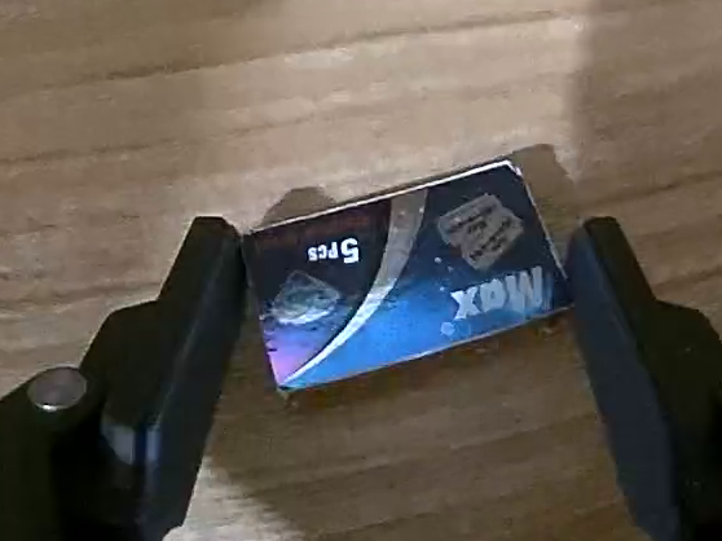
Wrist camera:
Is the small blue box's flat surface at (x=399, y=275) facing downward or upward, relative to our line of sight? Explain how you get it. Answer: Normal (right, down, forward): (-0.02, -0.21, -0.98)
Result: up
